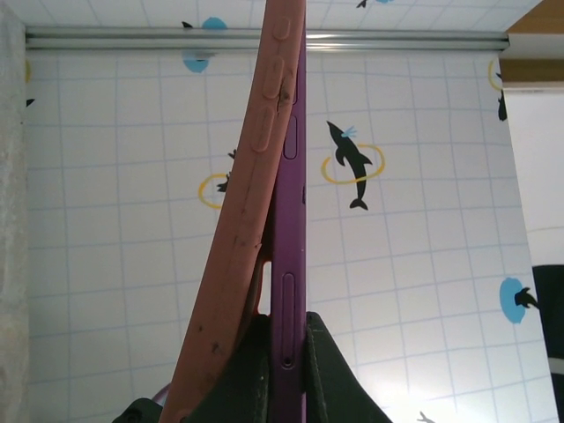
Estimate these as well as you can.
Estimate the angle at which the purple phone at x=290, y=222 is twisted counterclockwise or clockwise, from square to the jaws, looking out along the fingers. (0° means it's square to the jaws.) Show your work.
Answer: Ends: upper x=300, y=27; lower x=280, y=422
Axis, lower to upper (right, down, forward): (0.06, -0.98, 0.18)
Fingers: (0.00, -0.46, 0.89)
Result: CW by 5 deg.
